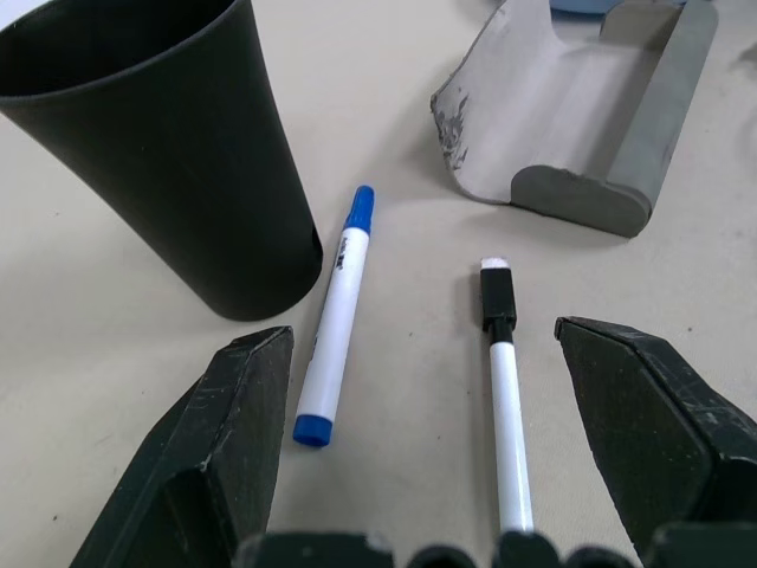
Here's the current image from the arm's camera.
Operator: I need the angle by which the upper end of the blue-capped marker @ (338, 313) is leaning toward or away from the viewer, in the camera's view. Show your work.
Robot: Ends: upper (365, 186); lower (310, 445)
Axis, lower to upper (right, down, forward): [0.12, -0.77, 0.62]
Result: Away by 37°.
